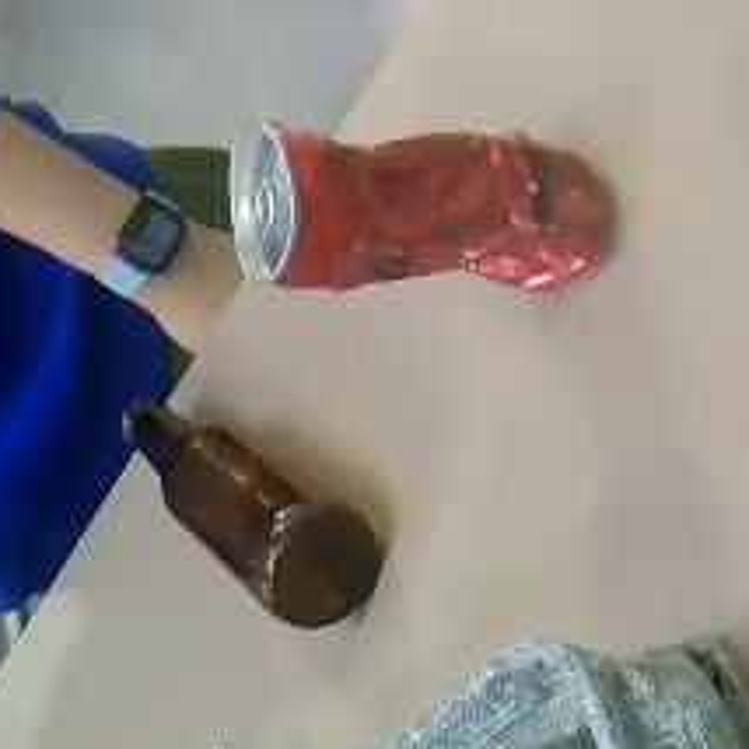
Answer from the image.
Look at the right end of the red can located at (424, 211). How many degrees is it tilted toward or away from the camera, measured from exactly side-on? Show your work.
Ends: right (618, 217); left (230, 215)
Axis, left to right (right, down, forward): (0.85, -0.08, 0.53)
Result: Away by 36 degrees
